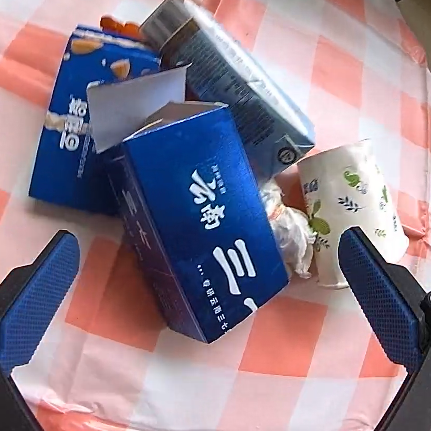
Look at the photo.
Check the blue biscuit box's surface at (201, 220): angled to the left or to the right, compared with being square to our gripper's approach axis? Right.
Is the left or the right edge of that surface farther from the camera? Right.
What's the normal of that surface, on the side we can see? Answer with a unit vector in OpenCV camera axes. x=0.39, y=0.06, z=-0.92
